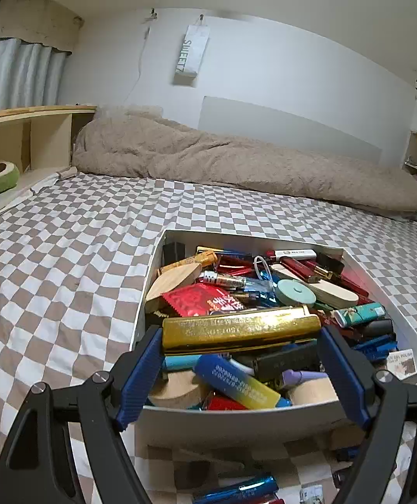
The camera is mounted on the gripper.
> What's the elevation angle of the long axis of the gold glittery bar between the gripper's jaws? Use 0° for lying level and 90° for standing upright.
14 degrees.
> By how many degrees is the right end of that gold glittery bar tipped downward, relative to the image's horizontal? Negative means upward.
-7
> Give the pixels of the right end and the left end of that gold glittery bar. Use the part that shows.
<320, 319> and <162, 338>
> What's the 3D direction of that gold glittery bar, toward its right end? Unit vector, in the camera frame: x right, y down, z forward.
[0.99, -0.11, -0.07]
